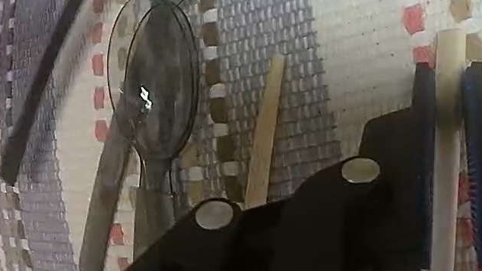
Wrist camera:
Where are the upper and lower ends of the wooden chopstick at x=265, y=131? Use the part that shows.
x=279, y=54 and x=255, y=208

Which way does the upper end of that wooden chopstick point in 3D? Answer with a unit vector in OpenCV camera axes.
[0.18, -0.98, -0.04]

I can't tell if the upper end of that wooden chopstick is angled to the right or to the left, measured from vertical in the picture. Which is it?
right

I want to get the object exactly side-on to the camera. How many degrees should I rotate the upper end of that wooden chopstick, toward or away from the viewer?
turn it away from the viewer by 1°

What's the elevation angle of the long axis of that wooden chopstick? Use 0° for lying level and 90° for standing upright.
0°

